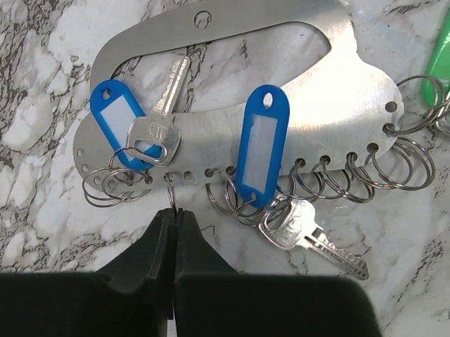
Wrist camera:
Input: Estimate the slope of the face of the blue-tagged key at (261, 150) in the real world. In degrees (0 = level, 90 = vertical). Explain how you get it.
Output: Normal (right, down, forward): [-0.65, 0.17, -0.74]
Up: [-0.17, 0.08, -0.98]
Result: 32°
